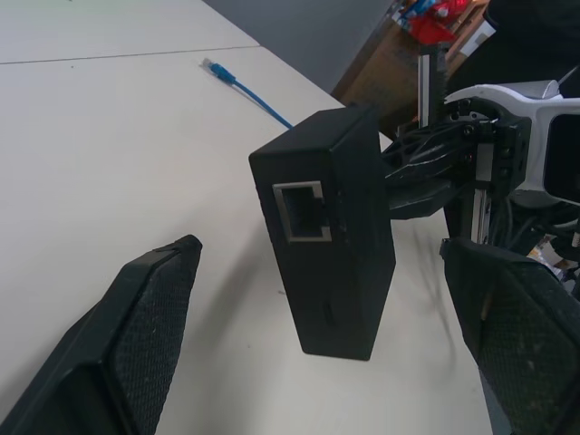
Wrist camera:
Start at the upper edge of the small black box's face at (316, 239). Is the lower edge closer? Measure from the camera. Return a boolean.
False
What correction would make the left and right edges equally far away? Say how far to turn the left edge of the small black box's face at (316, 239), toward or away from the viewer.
Turn it toward the viewer by 14 degrees.
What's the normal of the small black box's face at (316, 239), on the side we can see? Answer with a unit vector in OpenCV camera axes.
[-0.27, 0.40, -0.87]
